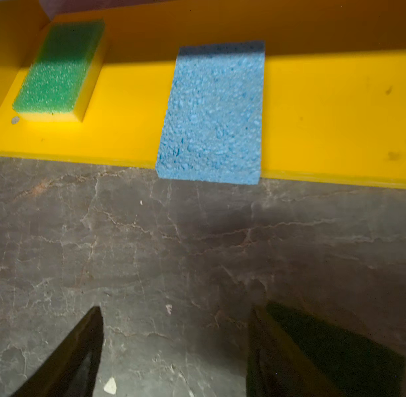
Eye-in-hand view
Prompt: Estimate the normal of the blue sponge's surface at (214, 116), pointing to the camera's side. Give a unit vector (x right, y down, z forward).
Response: (-0.08, -0.34, -0.94)

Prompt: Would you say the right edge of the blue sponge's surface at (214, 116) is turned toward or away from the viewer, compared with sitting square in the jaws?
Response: toward the viewer

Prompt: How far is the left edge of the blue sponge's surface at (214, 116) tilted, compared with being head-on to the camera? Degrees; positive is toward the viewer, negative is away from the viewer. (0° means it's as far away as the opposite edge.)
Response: -4

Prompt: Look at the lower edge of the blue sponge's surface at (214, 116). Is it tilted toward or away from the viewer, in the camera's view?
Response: toward the viewer

